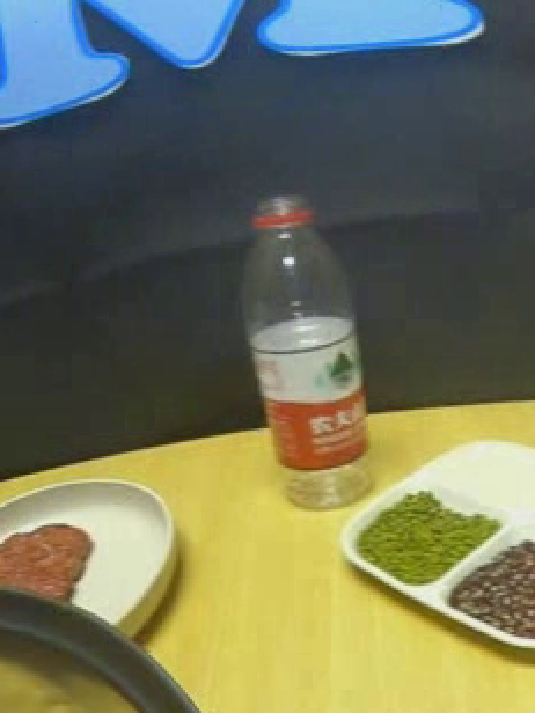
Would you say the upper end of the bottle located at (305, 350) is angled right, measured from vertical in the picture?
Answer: no
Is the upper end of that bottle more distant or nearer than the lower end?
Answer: nearer
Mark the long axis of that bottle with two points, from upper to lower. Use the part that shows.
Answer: (279, 197) and (332, 507)
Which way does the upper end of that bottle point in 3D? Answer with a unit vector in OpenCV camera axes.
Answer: x=-0.17, y=-0.97, z=-0.18
